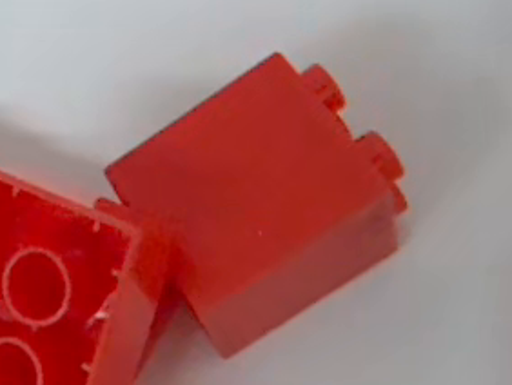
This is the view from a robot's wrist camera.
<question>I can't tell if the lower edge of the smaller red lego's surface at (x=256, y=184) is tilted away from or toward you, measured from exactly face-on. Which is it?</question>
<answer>Toward.</answer>
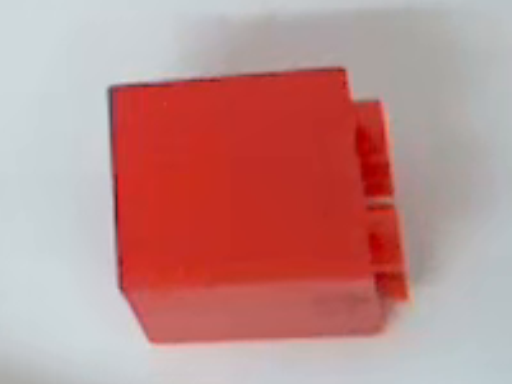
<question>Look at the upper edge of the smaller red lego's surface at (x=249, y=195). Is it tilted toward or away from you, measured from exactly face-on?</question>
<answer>Away.</answer>
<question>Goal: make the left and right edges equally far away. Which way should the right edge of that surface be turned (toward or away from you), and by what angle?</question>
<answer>Turn it 8° away from me.</answer>
